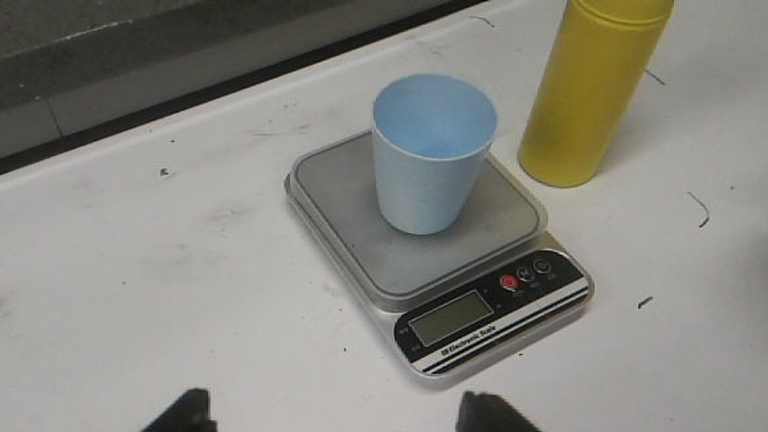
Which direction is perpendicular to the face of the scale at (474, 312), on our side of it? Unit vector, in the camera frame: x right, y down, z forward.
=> [0.13, -0.58, -0.81]
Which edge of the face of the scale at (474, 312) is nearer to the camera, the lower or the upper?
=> Lower.
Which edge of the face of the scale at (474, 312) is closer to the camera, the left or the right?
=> Left.
